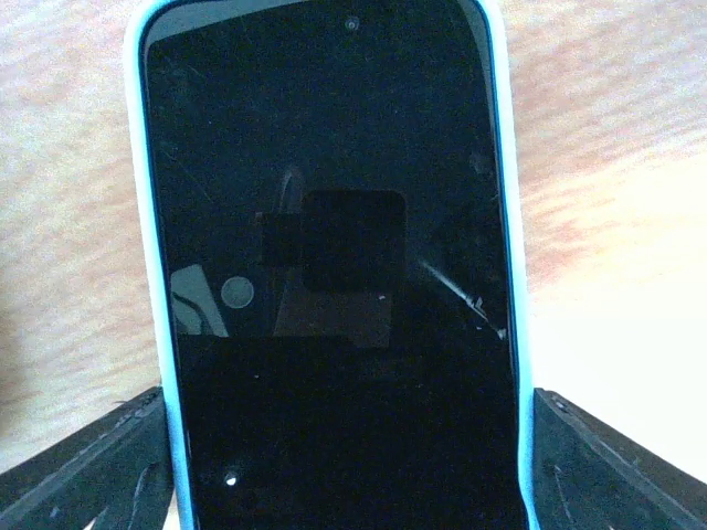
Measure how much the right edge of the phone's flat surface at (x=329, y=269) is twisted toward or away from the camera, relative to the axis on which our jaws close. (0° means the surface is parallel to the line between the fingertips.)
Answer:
0 degrees
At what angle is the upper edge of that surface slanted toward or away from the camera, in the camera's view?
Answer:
3 degrees toward
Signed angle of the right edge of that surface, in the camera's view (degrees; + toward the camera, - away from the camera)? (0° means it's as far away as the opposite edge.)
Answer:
3
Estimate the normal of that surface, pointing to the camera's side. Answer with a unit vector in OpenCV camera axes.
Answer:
(0.00, 0.04, -1.00)
